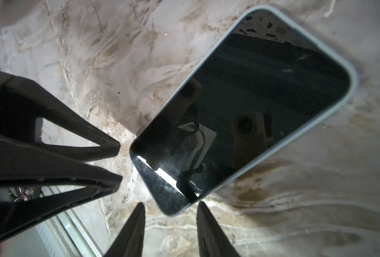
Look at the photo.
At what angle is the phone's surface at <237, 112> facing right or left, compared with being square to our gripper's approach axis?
left by 31°
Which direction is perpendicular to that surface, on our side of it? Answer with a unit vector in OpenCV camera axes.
x=-0.36, y=0.03, z=-0.93
